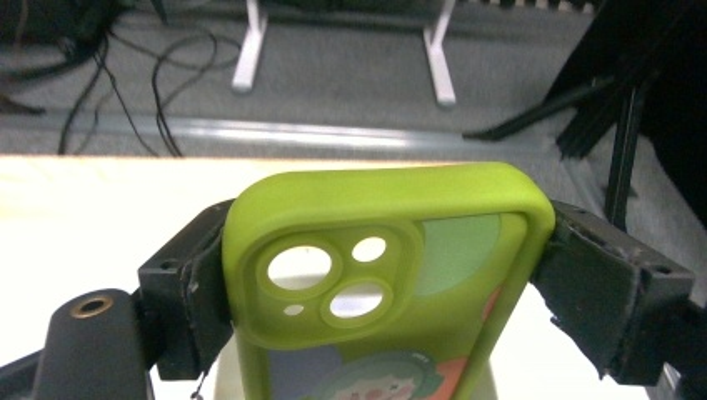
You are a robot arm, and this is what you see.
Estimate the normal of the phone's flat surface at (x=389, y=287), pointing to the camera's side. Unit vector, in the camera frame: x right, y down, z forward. (0.22, 0.48, -0.85)
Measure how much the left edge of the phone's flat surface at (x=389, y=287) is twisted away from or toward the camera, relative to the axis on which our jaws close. toward by 12°
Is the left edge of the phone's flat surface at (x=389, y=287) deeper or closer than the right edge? closer
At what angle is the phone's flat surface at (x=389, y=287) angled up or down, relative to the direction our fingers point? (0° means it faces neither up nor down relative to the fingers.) down by 11°
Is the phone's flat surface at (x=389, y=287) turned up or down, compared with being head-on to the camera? down
